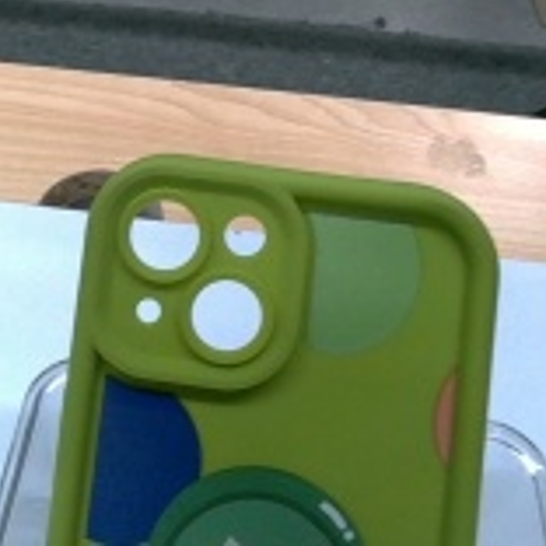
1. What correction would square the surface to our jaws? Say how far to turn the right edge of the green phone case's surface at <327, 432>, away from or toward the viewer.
Turn it away from the viewer by 3 degrees.
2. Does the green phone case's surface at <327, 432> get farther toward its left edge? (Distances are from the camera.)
Nope.
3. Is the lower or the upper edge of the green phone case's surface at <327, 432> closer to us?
Upper.
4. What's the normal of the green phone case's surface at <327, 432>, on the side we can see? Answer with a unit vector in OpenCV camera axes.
x=0.08, y=0.07, z=-0.99
